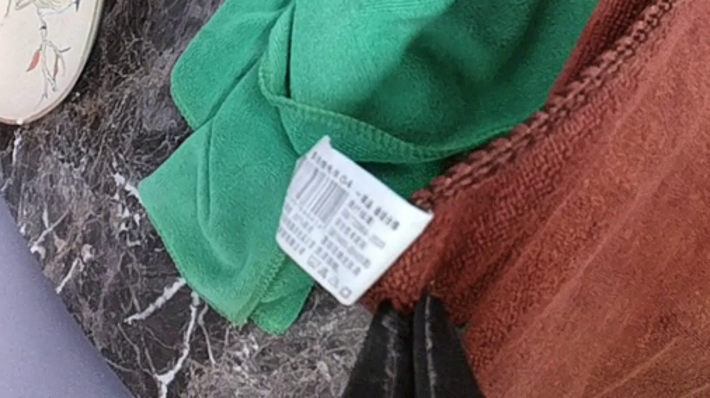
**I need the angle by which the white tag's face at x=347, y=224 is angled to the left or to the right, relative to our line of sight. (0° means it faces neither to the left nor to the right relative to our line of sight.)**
28 degrees left

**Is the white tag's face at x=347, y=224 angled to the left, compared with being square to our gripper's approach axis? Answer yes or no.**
yes

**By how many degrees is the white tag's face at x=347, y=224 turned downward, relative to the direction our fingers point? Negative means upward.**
-39

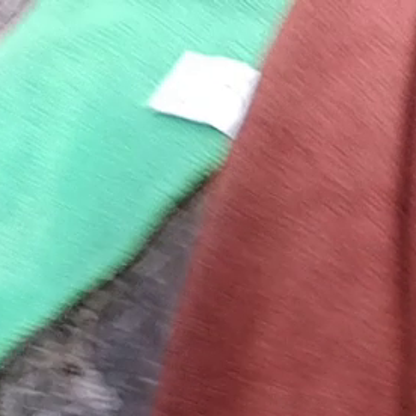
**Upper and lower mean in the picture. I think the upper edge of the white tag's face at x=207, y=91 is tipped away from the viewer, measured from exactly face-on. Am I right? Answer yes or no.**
yes

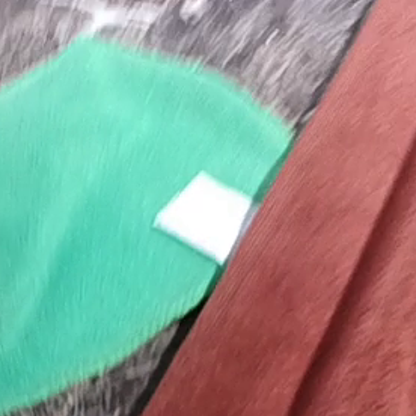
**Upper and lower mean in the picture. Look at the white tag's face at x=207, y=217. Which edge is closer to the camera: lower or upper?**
lower

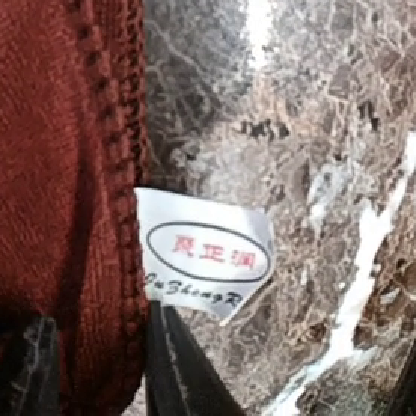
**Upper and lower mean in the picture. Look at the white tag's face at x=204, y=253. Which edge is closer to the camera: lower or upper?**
upper

